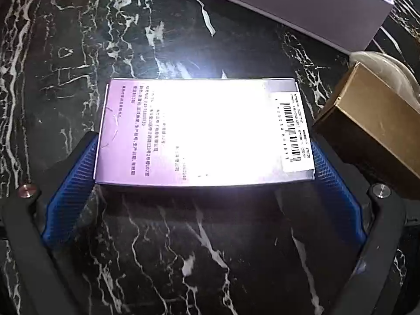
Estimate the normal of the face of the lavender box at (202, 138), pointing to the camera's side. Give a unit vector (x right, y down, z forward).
x=0.05, y=-0.25, z=-0.97

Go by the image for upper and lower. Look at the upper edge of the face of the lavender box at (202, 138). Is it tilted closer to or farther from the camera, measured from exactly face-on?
farther from the camera

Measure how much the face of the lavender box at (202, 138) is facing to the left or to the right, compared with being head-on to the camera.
1 deg to the right

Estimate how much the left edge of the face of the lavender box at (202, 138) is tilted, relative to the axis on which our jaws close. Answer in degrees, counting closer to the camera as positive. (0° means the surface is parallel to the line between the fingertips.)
0

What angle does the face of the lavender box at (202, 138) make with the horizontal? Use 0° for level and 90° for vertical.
6 deg

